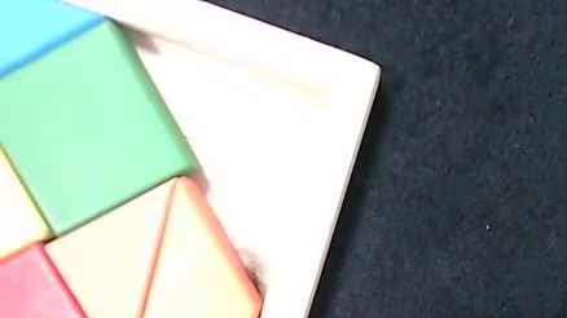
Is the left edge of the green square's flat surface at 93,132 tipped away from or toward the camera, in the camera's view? away from the camera
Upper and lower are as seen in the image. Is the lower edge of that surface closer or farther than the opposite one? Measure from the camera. closer
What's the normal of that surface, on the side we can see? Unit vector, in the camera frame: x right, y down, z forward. [-0.13, -0.11, -0.98]
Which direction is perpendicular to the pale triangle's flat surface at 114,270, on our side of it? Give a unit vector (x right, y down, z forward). [-0.16, -0.11, -0.98]
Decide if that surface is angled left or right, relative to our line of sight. left
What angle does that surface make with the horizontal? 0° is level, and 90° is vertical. 2°
